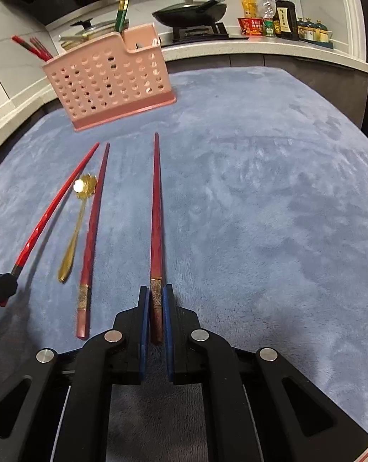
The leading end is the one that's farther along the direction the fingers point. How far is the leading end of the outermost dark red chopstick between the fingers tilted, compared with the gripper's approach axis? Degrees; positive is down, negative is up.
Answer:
-37
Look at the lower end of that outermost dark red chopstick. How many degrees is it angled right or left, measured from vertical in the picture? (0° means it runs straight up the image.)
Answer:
0 degrees
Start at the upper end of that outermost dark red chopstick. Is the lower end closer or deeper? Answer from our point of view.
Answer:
closer
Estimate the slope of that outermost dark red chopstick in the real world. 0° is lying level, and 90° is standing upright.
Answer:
4 degrees
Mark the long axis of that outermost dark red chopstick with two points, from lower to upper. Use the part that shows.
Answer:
(156, 343) and (157, 132)
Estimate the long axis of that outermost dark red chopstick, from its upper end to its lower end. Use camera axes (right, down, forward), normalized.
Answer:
[0.08, 0.76, -0.64]
